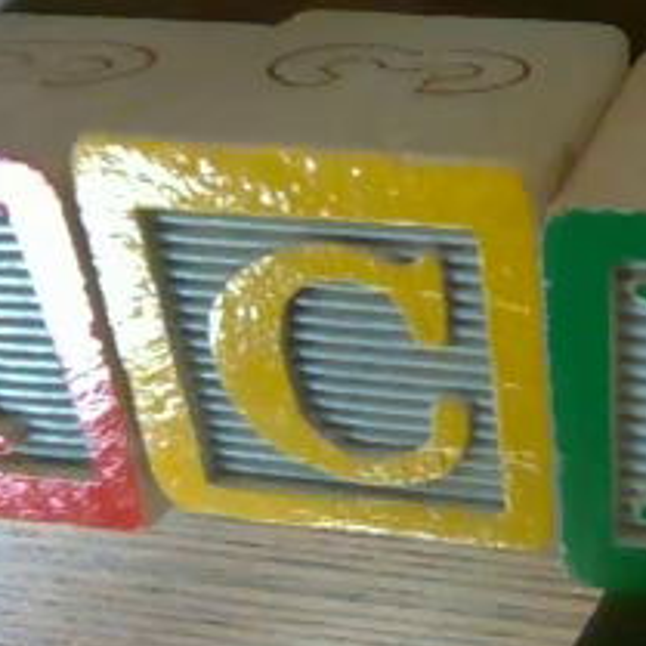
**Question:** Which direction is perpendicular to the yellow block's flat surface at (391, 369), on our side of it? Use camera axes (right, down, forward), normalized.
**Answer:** x=-0.41, y=0.54, z=-0.73

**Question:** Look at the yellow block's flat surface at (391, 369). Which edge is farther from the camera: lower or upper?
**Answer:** lower

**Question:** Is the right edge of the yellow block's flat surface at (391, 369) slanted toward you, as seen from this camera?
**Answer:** yep

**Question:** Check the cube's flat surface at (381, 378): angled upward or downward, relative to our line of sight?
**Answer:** down

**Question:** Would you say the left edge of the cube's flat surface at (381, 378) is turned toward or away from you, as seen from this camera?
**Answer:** away

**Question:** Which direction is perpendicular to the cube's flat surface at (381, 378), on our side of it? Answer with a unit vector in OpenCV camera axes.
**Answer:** x=-0.42, y=0.54, z=-0.73

